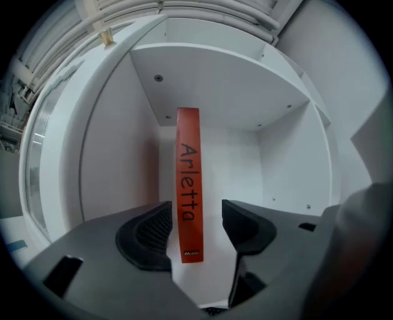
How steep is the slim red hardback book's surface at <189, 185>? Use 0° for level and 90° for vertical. 90°
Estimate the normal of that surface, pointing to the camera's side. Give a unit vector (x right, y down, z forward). [0.11, -0.15, -0.98]
